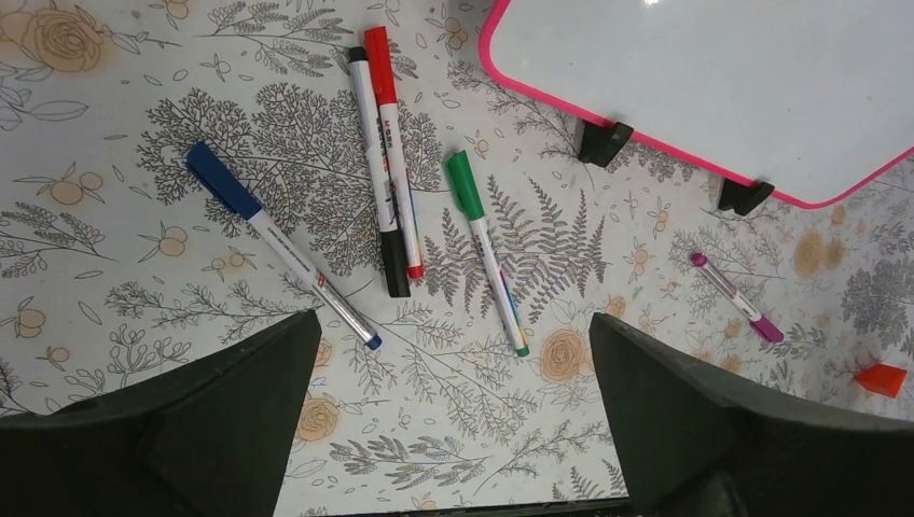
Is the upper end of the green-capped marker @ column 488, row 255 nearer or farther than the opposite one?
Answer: Nearer.
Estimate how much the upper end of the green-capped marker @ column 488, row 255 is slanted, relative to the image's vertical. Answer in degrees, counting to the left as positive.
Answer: 20
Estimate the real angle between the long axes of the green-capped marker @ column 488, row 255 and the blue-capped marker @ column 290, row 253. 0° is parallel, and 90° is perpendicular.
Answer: 18 degrees.
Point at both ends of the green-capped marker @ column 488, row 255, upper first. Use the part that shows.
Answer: column 452, row 154 and column 524, row 356
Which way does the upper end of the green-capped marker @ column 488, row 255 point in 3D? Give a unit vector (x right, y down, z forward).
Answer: [-0.34, -0.91, -0.24]
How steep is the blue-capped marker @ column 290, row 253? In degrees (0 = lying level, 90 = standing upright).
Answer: 1 degree.
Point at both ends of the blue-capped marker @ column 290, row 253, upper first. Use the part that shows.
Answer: column 190, row 148 and column 378, row 346
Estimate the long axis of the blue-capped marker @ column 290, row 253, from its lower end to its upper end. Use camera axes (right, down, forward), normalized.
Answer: [-0.59, -0.74, -0.33]
